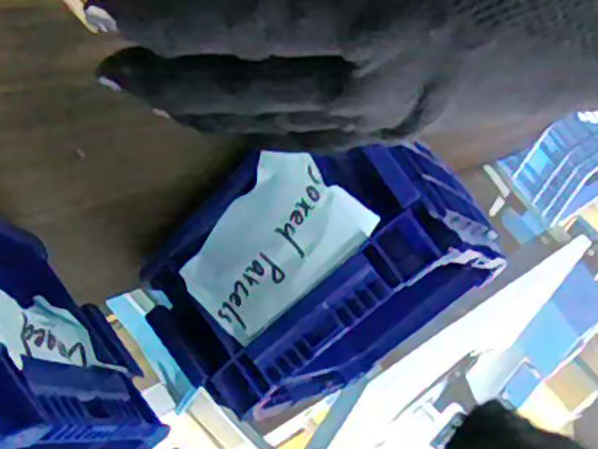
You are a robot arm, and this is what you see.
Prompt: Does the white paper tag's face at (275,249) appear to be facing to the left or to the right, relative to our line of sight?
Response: left

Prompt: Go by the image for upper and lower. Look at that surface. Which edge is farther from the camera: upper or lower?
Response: lower

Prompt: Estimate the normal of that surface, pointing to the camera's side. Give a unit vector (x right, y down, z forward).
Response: x=-0.33, y=0.12, z=-0.94

